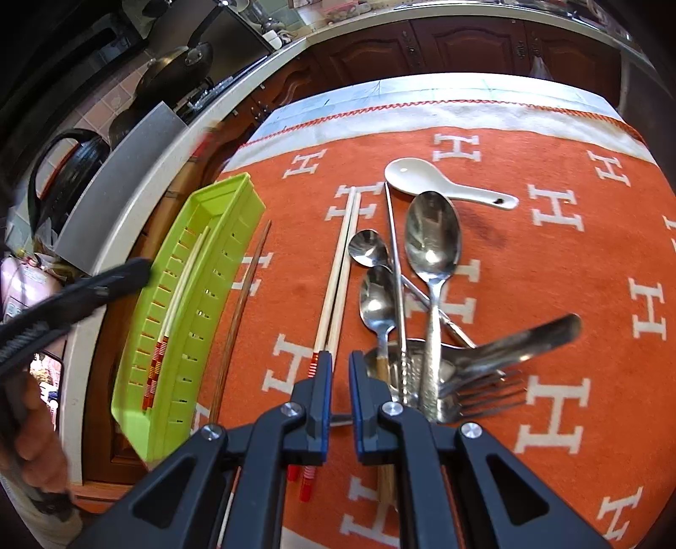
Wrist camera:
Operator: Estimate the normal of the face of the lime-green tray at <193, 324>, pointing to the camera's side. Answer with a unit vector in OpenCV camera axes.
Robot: (0.93, 0.09, -0.35)
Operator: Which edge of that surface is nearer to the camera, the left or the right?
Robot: left
